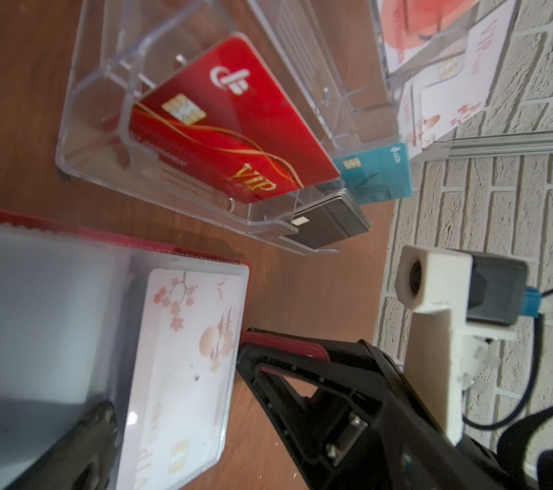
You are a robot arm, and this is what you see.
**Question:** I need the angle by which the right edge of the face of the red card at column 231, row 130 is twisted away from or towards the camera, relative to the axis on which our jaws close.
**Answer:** Away by 3 deg.

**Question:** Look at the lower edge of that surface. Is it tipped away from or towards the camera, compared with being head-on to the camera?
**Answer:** Away.

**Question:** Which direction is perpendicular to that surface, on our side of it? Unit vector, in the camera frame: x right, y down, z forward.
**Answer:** [0.07, 0.97, -0.22]

